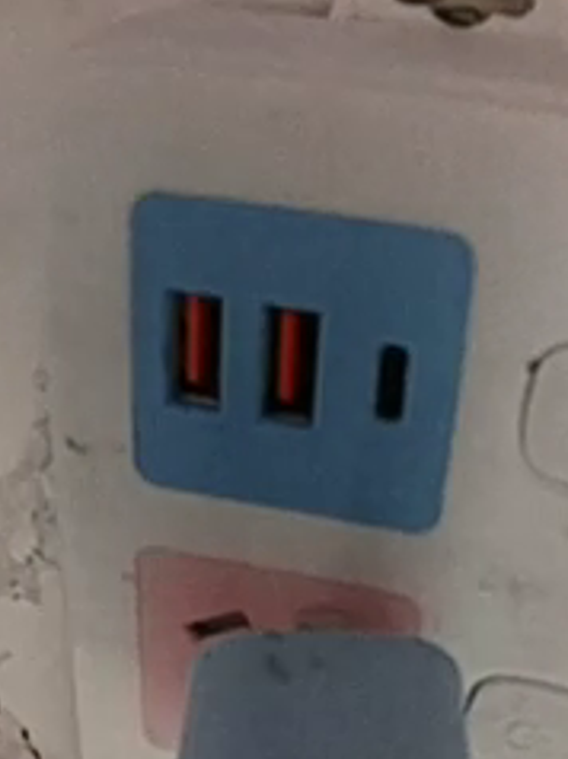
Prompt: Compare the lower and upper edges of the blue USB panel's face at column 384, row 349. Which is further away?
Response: the lower edge

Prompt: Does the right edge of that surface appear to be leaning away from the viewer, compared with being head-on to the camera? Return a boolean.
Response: false

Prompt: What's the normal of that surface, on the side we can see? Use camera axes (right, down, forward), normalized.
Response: [-0.26, 0.44, -0.86]

